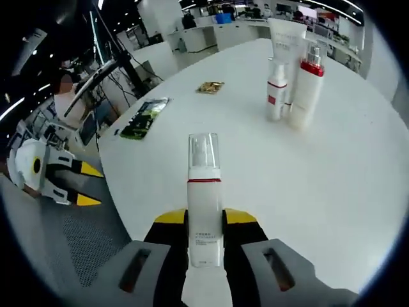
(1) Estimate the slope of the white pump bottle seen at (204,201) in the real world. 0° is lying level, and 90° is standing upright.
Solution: 16 deg
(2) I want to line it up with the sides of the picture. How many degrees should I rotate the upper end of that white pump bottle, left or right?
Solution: turn it right by 1 deg
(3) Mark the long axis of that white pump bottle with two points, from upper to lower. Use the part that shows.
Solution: (203,133) and (205,267)
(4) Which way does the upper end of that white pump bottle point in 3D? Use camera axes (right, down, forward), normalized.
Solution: (-0.02, -0.96, 0.27)
